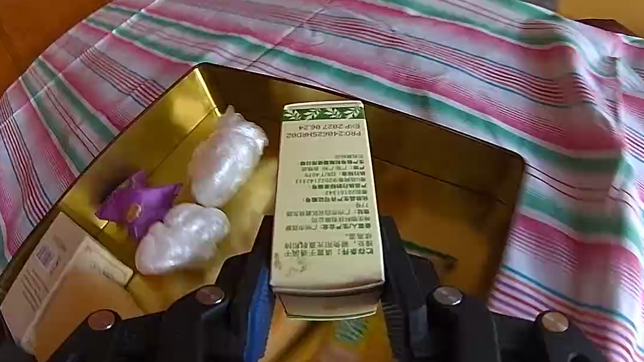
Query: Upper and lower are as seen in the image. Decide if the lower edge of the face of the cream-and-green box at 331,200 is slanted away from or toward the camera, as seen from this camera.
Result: Toward the camera.
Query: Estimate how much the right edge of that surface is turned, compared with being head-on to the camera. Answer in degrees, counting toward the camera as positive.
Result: -1
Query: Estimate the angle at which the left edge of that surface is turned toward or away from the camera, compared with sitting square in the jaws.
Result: 0°.
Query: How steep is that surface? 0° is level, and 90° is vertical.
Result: 11°.
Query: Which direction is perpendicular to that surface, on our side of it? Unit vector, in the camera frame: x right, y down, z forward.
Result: [0.00, -0.59, -0.81]
